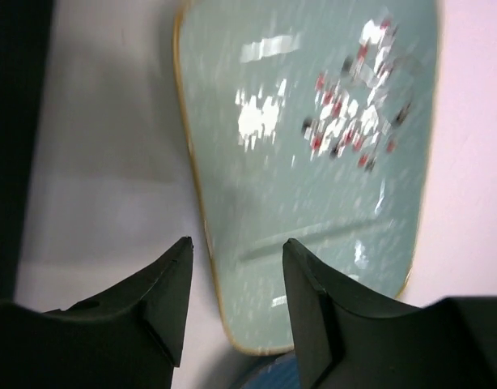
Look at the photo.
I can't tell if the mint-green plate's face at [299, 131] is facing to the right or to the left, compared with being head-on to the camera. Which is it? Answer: to the right
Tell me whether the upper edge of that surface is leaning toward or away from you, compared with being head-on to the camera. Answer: toward me
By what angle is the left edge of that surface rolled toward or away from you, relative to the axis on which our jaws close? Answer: 14 degrees toward me
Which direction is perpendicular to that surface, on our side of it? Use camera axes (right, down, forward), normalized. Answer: x=0.27, y=0.39, z=-0.88
